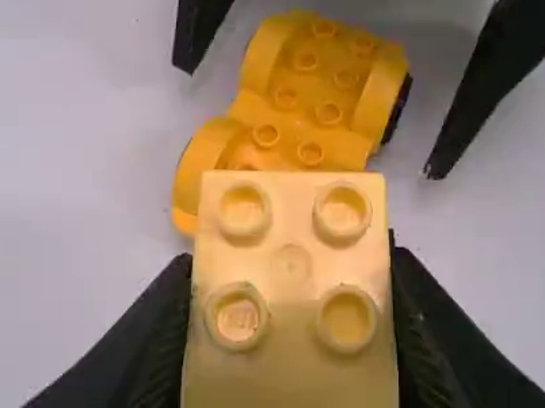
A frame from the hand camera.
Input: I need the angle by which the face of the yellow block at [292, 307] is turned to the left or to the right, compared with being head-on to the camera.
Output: 0 deg
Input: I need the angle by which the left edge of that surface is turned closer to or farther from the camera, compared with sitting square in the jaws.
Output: 0 deg
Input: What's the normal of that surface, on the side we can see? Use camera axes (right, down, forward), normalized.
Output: x=-0.04, y=-0.19, z=-0.98
